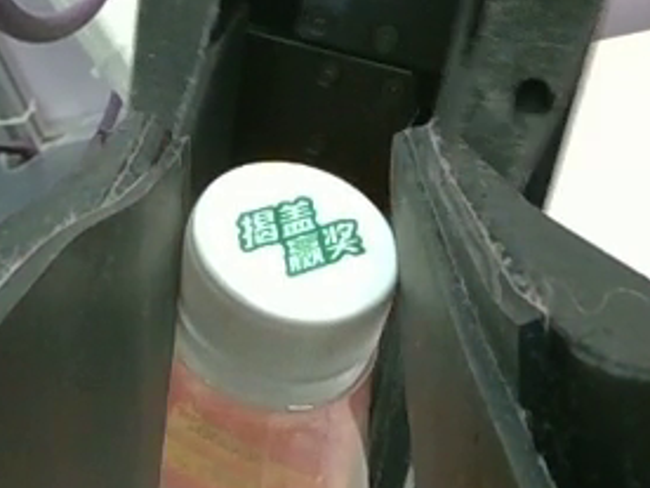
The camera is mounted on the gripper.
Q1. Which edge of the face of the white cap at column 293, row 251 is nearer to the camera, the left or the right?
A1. The left edge

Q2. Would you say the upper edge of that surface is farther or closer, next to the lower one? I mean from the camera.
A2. Farther

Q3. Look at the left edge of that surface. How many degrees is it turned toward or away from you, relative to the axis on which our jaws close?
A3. 9° toward me

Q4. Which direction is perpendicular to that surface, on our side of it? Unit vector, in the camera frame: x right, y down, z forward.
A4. x=0.17, y=-0.60, z=-0.78

